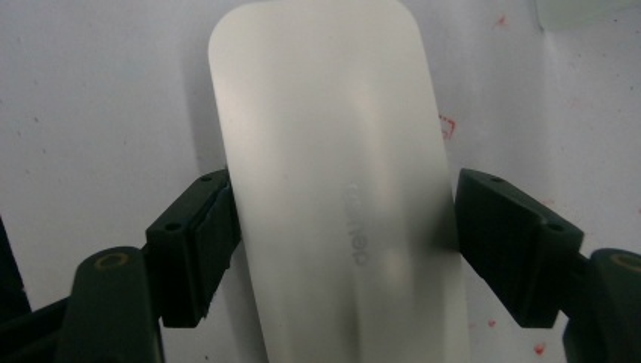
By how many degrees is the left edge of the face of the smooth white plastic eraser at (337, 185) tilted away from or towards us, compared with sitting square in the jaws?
7° towards us.
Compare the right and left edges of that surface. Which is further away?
The right edge.
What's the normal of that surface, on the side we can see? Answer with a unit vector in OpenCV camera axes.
(0.12, 0.07, -0.99)
